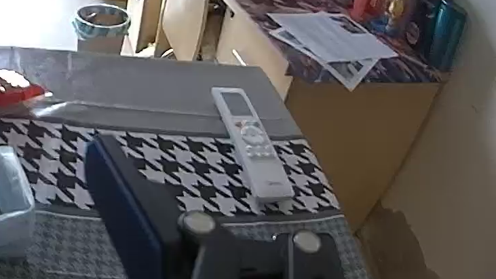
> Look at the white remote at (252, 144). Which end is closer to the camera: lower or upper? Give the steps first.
Ends: upper (224, 81); lower (276, 209)
Axis, lower to upper (right, down, forward): (-0.32, -0.65, 0.69)
Result: Lower
